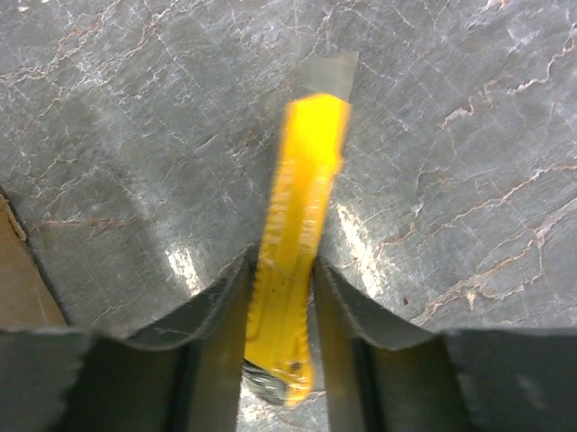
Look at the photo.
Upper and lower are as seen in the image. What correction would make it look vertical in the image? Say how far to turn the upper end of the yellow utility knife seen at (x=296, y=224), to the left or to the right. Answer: turn it to the left by 10°
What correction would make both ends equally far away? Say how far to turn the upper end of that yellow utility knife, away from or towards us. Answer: turn it away from us by 2°
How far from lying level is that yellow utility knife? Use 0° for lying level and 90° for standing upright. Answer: 2°
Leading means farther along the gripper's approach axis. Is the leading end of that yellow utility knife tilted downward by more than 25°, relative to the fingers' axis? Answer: no
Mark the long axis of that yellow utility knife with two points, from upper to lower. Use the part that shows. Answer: (x=327, y=49) and (x=264, y=401)
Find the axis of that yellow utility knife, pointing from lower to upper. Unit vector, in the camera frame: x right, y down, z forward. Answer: (0.18, -0.98, -0.01)
